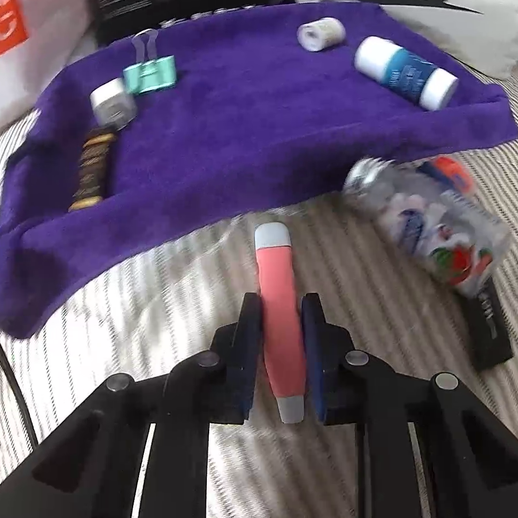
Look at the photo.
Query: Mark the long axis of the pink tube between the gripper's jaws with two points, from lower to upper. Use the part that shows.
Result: (292, 423) and (269, 222)
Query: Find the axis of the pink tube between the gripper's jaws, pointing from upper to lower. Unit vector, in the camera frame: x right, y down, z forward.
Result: x=0.08, y=0.93, z=-0.37
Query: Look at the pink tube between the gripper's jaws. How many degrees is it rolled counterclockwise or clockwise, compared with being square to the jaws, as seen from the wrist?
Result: CCW by 9 degrees
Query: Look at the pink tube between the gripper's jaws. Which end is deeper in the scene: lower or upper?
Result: upper
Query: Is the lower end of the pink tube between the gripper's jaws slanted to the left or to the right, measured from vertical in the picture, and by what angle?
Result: right by 7 degrees
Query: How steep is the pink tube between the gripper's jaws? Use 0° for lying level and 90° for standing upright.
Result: 1 degree
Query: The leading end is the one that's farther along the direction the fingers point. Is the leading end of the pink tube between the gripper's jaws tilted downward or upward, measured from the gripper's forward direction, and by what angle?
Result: up by 47 degrees
